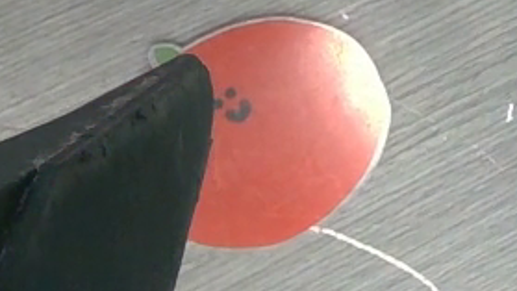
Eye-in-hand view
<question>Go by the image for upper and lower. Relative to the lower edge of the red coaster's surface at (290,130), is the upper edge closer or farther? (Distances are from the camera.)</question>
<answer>Closer</answer>
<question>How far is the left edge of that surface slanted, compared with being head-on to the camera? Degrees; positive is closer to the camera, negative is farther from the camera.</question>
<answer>5</answer>
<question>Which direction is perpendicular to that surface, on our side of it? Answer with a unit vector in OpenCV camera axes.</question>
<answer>[0.05, 0.35, -0.93]</answer>
